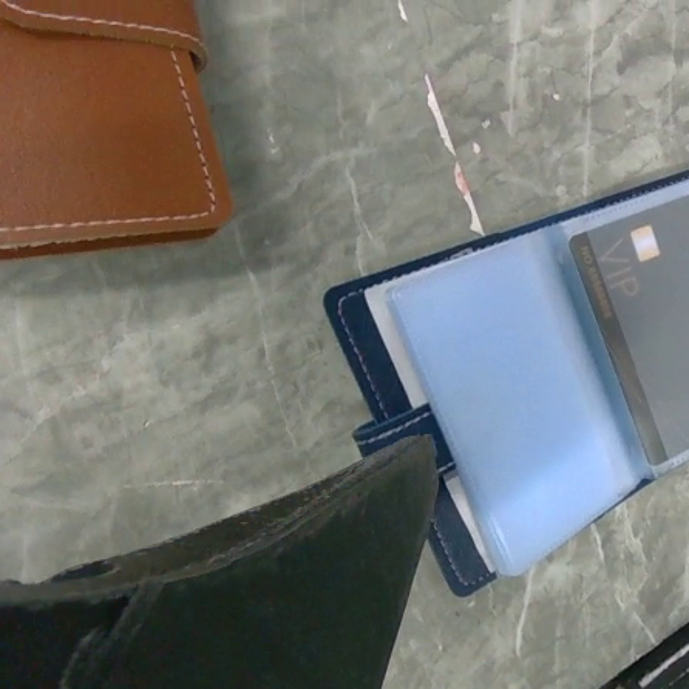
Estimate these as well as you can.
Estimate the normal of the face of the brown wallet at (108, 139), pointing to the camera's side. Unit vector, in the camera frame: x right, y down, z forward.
(0.20, -0.02, -0.98)

